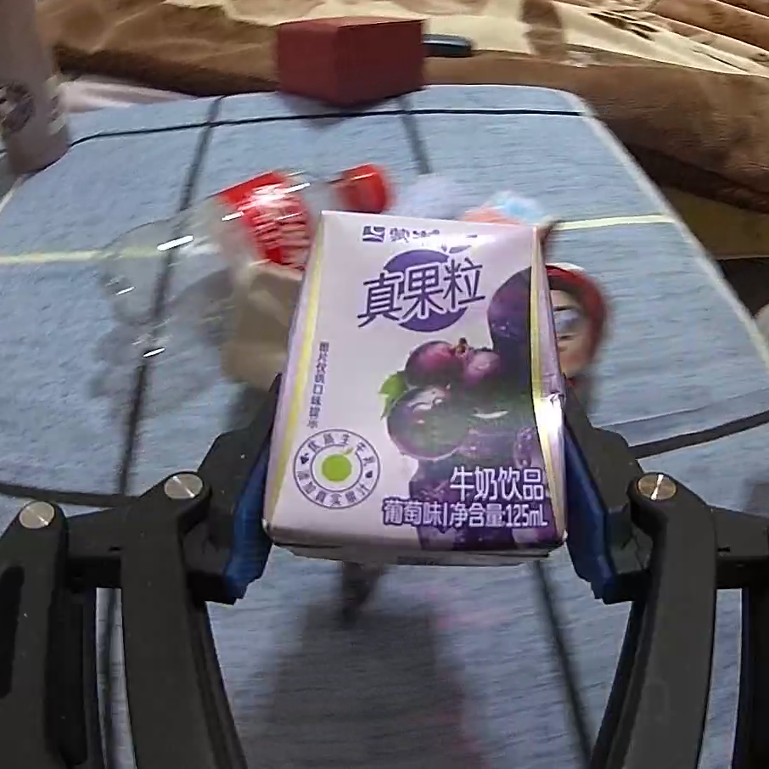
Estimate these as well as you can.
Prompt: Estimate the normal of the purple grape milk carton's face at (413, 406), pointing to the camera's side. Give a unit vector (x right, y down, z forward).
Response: (0.00, -0.37, -0.93)

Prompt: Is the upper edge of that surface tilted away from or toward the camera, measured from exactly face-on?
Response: away

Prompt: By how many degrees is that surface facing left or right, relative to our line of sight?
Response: 3° right

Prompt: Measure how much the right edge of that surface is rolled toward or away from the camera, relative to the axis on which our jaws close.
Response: 2° away

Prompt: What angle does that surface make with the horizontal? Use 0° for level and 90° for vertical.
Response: 12°

